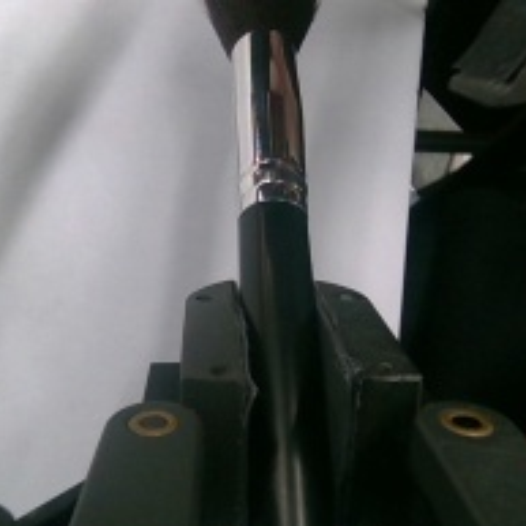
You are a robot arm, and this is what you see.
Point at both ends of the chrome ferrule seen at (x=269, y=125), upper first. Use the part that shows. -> (x=264, y=31) and (x=274, y=211)
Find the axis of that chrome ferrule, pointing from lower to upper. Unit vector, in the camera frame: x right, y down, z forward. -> x=-0.04, y=-0.87, z=0.50
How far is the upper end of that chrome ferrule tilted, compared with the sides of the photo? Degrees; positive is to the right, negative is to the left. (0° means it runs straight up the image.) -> -3
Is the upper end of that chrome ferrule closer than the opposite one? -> no
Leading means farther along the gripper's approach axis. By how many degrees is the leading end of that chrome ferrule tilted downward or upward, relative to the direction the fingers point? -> up by 48°
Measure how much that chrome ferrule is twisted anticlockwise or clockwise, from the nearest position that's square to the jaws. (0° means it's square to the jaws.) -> anticlockwise by 1°
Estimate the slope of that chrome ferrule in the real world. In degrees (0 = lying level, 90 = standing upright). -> 4°
